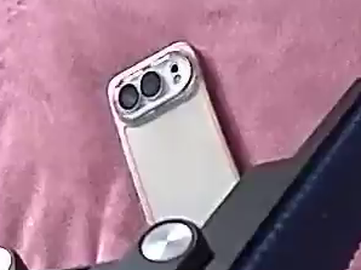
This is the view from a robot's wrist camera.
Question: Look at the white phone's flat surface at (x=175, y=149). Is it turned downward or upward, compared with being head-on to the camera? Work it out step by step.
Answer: Normal (right, down, forward): x=-0.49, y=-0.20, z=-0.85
Result: upward

